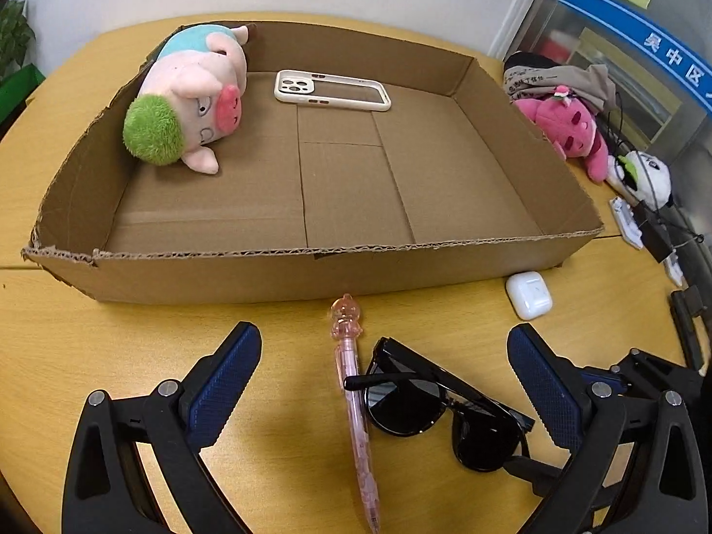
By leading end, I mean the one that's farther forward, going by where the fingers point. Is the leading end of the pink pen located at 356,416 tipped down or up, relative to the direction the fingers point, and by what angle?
42 degrees up.
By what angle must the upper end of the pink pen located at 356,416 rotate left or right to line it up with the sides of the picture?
Turn it 9 degrees right.
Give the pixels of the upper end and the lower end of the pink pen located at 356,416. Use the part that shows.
340,294 and 377,533
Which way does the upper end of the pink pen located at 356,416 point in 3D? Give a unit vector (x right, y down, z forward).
(-0.11, -0.88, 0.45)
